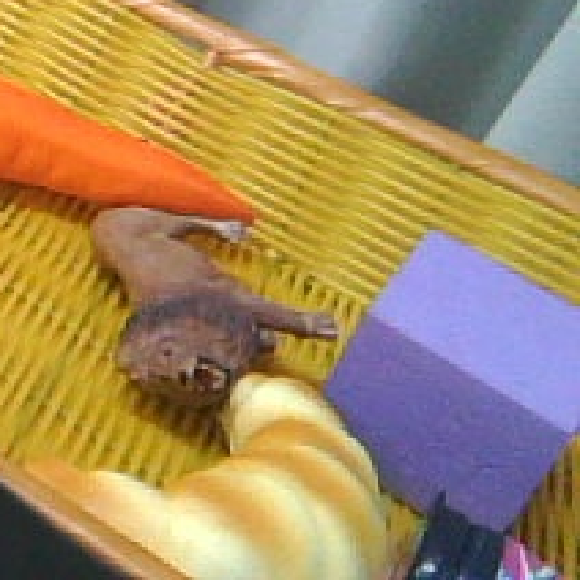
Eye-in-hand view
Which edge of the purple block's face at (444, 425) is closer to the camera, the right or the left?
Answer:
The right edge
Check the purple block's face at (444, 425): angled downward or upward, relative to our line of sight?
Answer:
Downward
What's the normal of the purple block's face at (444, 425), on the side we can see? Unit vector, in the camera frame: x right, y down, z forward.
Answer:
[-0.36, 0.37, -0.85]
